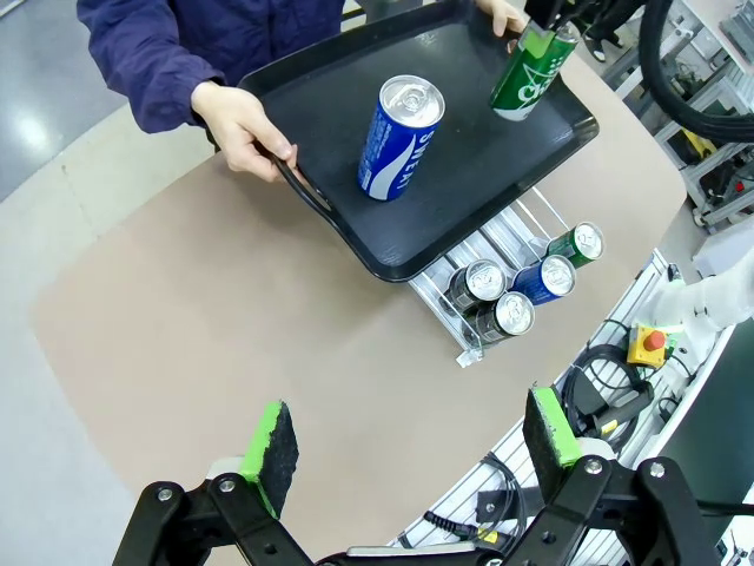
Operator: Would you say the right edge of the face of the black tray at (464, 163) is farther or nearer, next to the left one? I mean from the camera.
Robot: Farther.
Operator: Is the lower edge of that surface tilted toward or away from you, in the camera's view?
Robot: Toward.
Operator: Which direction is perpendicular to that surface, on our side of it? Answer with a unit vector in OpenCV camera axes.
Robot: [0.17, -0.23, -0.96]
